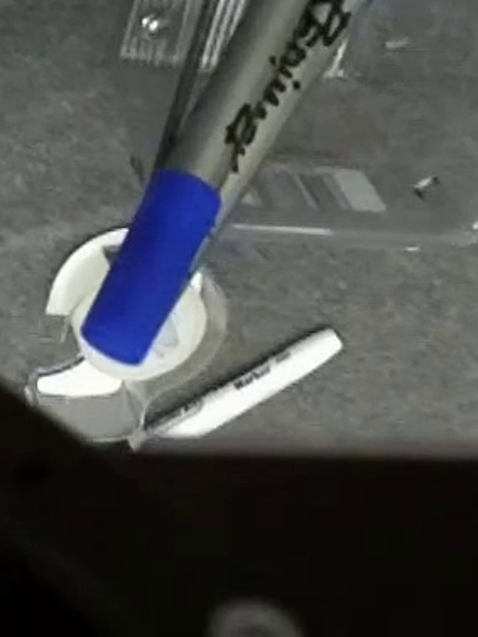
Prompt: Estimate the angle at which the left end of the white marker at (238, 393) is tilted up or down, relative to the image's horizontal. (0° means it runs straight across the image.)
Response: Down by 28°.

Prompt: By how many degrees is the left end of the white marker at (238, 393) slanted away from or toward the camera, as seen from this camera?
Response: Away from the camera by 3°.

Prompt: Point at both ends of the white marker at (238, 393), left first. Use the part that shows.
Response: (137, 448) and (340, 338)

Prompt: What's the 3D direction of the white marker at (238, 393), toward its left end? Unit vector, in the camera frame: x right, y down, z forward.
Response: [-0.87, 0.49, 0.02]

